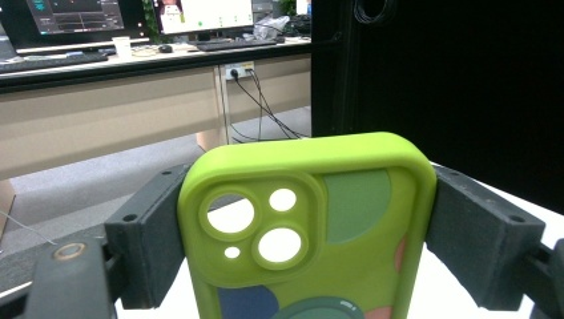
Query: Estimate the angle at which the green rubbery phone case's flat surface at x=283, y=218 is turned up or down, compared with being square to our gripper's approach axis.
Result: Down by 1°.
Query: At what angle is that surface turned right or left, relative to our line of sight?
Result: Right by 8°.
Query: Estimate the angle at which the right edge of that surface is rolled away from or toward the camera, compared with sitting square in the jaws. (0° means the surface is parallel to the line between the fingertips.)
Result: Away from the camera by 6°.
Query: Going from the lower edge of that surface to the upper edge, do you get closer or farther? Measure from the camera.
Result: Closer.
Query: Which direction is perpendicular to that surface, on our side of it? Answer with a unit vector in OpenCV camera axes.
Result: [0.11, 0.31, -0.94]
